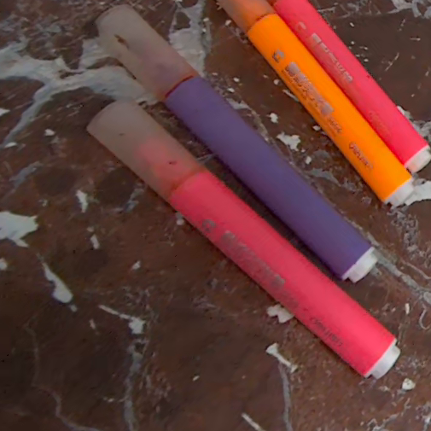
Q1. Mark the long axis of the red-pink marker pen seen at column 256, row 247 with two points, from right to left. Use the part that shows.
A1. column 391, row 367 and column 101, row 110

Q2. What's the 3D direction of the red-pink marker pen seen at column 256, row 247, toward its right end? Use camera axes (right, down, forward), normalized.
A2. [0.69, 0.71, -0.16]

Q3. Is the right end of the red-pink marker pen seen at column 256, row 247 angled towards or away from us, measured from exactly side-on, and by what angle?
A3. 6° towards.

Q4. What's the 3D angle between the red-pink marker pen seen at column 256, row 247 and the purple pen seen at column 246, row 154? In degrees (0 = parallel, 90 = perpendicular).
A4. 3°.

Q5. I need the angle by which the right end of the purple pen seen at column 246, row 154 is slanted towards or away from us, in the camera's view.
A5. 13° towards.

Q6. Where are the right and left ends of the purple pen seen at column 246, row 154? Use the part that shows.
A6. column 367, row 274 and column 104, row 13

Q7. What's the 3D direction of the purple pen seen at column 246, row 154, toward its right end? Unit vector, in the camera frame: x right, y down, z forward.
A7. [0.66, 0.73, -0.18]

